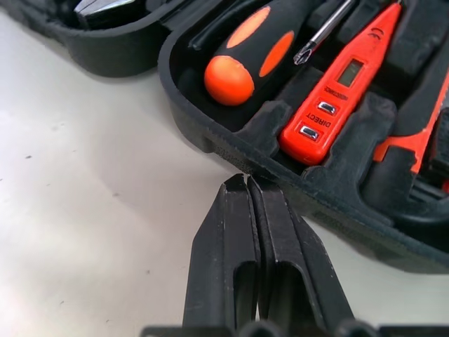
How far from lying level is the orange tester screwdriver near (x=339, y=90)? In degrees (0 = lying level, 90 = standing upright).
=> 0°
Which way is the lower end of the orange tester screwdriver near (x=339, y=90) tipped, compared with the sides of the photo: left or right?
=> Left
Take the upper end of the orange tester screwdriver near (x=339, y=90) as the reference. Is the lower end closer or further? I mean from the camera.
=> Closer
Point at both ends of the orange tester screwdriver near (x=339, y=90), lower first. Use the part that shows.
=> (x=294, y=158) and (x=397, y=4)
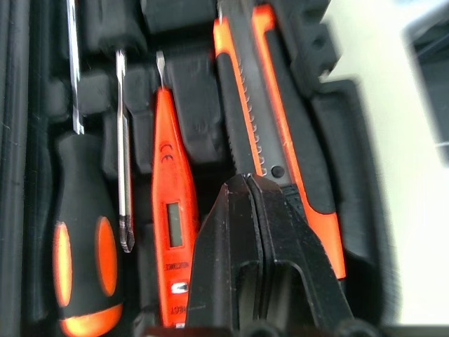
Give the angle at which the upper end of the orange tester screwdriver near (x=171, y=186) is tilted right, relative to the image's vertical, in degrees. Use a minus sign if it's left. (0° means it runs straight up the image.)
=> -3
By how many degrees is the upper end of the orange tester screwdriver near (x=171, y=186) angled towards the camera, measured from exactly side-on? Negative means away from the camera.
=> -14
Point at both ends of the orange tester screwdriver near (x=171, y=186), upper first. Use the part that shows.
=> (x=164, y=51) and (x=181, y=327)
